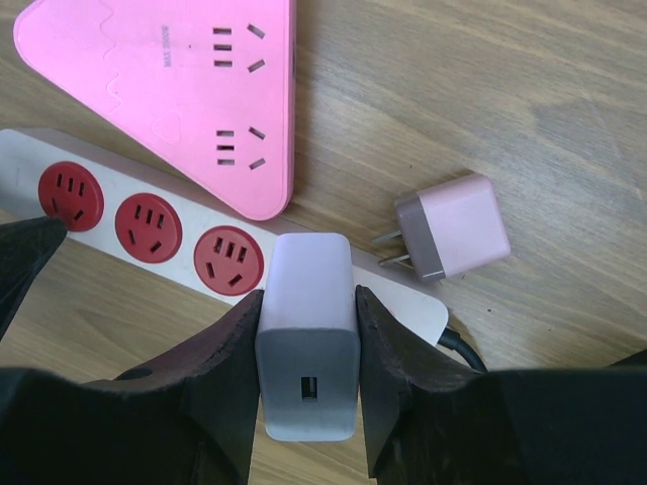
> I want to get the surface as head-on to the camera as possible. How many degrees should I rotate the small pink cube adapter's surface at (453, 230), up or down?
turn it 12 deg up
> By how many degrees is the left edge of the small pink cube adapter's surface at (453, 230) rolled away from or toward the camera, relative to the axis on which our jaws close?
7 deg away
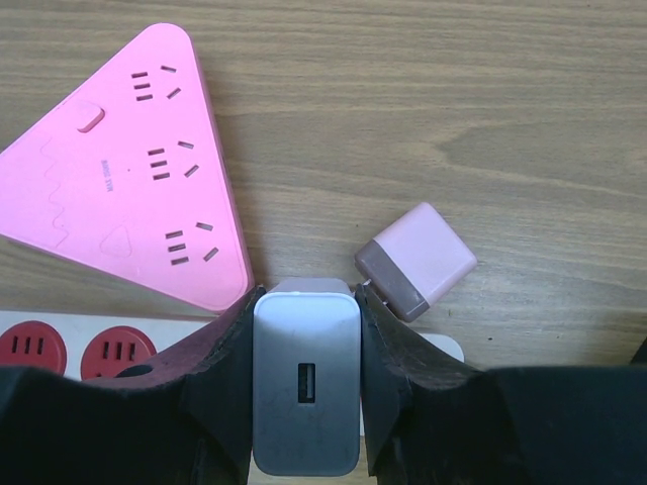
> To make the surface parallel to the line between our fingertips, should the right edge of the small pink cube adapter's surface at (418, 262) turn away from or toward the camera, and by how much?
turn it 1 deg away from the camera
